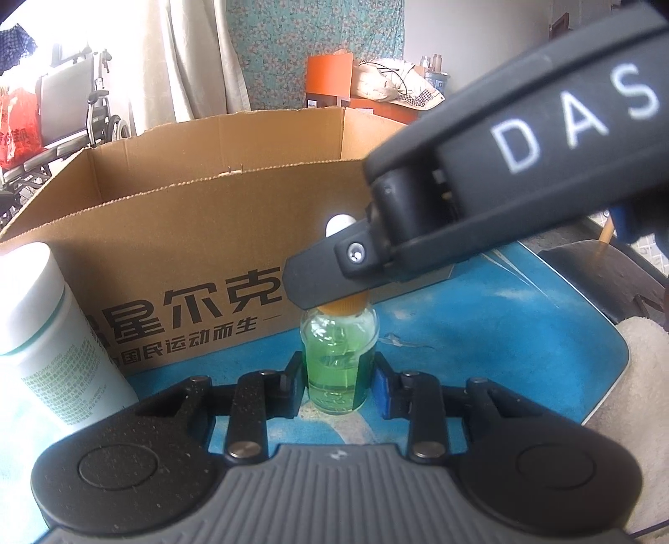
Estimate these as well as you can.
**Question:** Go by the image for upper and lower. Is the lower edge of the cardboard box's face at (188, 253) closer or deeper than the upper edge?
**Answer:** Deeper

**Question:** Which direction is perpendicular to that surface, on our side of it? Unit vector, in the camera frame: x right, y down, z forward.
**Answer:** x=0.42, y=0.58, z=-0.69

